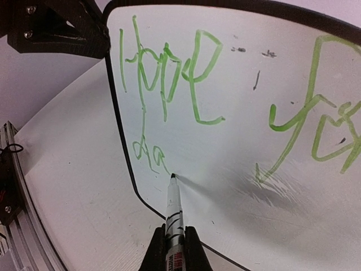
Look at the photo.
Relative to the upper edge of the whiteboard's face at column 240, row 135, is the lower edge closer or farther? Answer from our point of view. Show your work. Normal (right, down, forward): x=-0.59, y=0.50, z=-0.64
Result: Farther.
